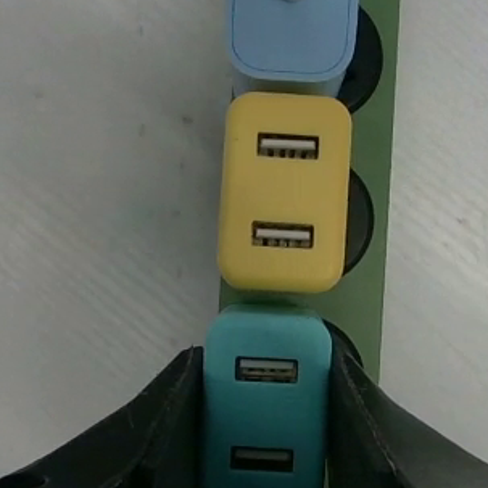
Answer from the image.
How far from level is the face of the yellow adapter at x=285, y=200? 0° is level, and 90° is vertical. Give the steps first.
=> Normal (right, down, forward): (0.04, -0.02, -1.00)
Up: (0.01, 0.05, -1.00)
Result: 4 degrees
